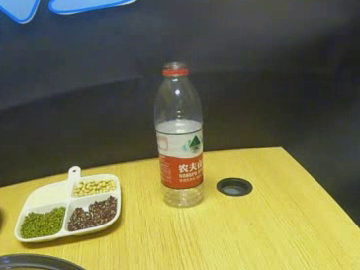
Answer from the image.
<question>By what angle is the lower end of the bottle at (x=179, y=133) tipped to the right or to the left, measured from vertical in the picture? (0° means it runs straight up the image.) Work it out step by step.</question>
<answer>Ends: lower (x=185, y=206); upper (x=171, y=62)
Result: 5° right</answer>
